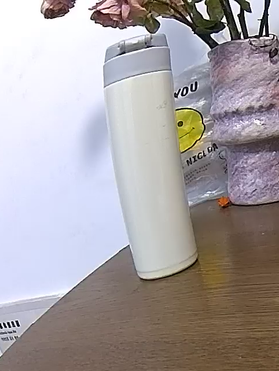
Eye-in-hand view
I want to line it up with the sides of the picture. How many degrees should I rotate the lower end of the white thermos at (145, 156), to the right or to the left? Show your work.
Ends: lower (168, 276); upper (136, 35)
Result: Turn it 8 deg to the left.
